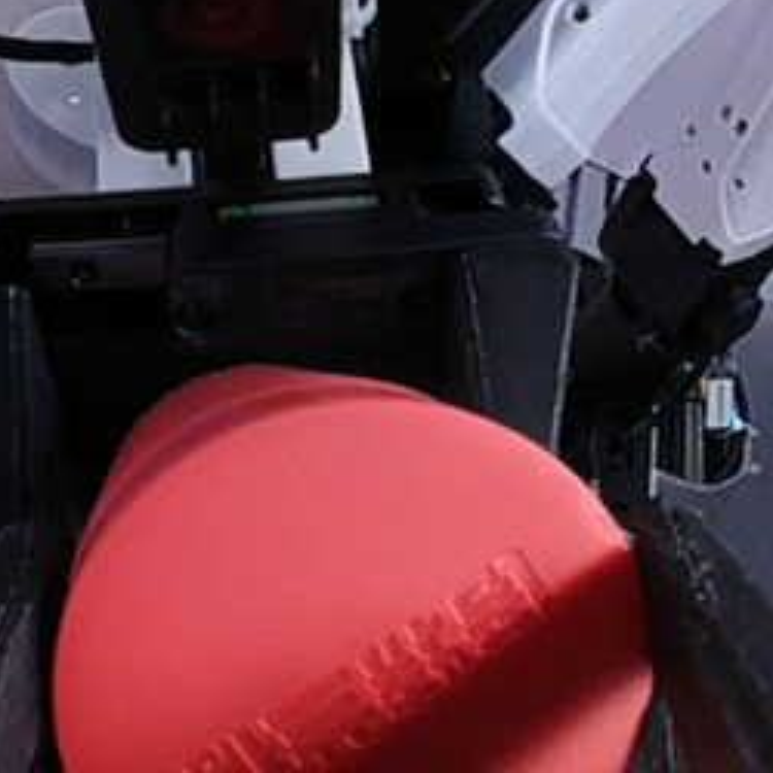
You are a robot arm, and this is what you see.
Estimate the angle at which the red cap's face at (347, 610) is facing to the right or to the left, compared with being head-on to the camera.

right by 8 deg

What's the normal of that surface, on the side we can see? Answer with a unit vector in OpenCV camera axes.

(0.17, -0.04, -0.98)

